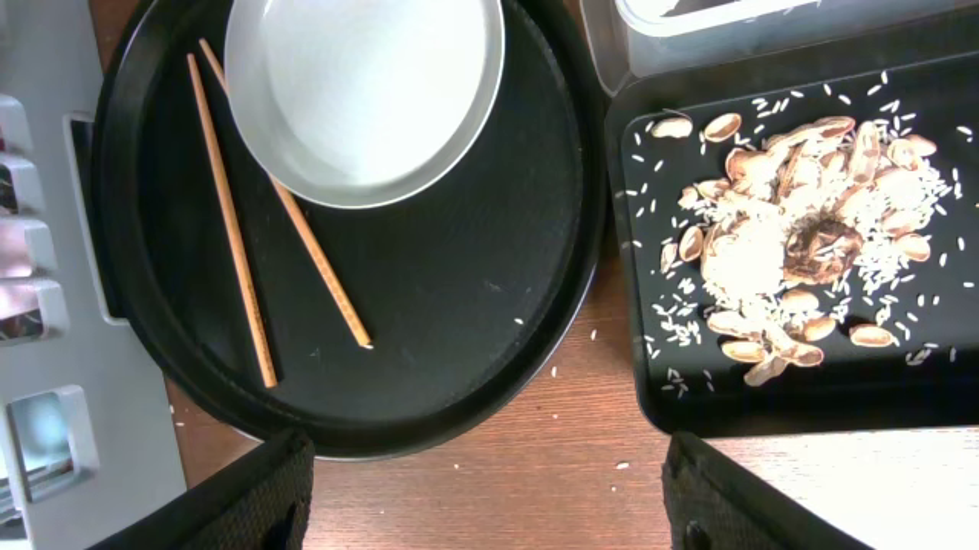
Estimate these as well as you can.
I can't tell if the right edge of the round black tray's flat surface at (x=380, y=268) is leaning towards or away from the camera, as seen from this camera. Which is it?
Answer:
towards the camera
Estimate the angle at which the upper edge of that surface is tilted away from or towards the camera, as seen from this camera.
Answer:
towards the camera by 4°
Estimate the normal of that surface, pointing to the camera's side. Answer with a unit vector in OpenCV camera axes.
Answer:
x=-0.22, y=0.07, z=-0.97
